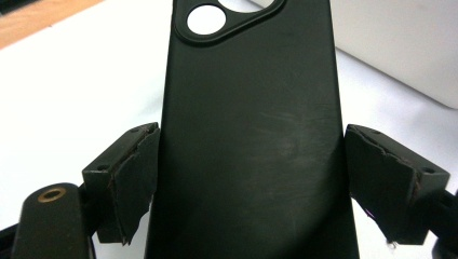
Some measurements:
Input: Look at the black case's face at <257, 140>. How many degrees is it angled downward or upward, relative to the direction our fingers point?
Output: 32° up
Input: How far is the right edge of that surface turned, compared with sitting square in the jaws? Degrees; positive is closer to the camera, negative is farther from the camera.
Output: 0
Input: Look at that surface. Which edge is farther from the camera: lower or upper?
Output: upper
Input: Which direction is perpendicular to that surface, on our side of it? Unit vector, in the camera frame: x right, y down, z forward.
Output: [0.00, -0.25, -0.97]
